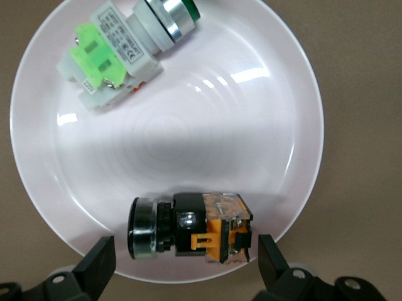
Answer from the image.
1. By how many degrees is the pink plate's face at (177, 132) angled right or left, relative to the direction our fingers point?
Left by 4 deg.
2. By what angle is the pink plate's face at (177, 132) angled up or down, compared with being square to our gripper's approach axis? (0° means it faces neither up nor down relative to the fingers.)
Down by 3 deg.
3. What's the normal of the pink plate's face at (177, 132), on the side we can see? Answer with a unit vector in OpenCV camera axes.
(-0.07, 0.17, -0.98)
